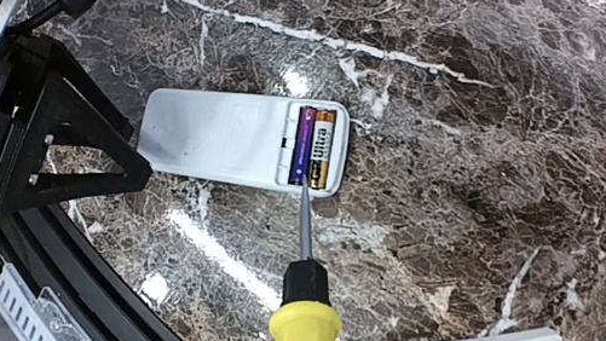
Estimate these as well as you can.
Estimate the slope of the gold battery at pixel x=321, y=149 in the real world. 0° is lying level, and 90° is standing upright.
4 degrees
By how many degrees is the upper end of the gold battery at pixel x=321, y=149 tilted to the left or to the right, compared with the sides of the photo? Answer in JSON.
{"direction": "right", "degrees": 7}
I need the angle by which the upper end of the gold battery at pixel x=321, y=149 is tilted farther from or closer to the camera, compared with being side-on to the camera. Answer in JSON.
{"direction": "farther", "degrees": 6}
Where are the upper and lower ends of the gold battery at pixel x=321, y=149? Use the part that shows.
x=326, y=110 and x=316, y=189
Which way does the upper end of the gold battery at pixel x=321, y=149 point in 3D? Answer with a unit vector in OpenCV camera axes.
x=0.12, y=-0.99, z=0.04
